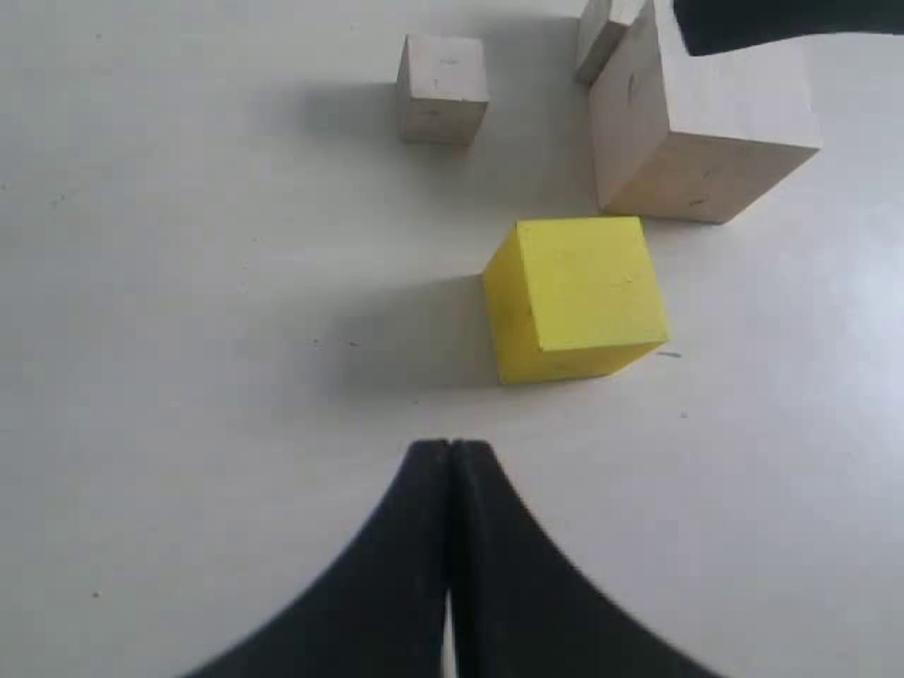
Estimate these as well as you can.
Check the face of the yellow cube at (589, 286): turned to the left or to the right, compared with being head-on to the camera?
To the right
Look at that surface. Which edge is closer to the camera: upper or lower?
The lower edge
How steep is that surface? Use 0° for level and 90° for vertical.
1°
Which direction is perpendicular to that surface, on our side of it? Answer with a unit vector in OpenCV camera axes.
(0.19, -0.29, -0.94)
